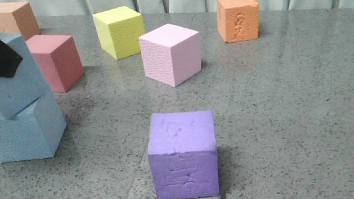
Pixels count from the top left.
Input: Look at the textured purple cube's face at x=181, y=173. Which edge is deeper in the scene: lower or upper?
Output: The lower edge.
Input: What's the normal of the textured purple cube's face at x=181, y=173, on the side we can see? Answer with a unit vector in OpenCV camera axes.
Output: x=0.00, y=0.50, z=-0.86
